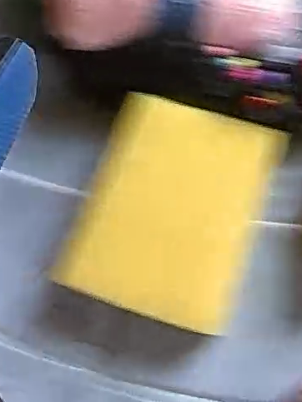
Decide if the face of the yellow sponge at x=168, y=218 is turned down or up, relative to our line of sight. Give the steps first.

Normal (right, down, forward): x=-0.13, y=-0.25, z=-0.96
Result: Up

